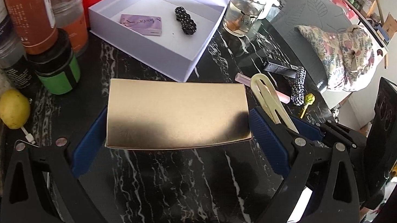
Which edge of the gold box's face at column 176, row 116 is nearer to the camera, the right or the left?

left

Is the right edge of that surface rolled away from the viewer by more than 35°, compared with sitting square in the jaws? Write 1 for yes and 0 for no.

0

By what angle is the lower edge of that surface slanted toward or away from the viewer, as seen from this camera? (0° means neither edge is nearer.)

7° toward

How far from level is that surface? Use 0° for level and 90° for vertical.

16°

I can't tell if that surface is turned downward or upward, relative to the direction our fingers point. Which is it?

up

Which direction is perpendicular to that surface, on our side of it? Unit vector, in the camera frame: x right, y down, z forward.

(0.35, -0.15, -0.92)

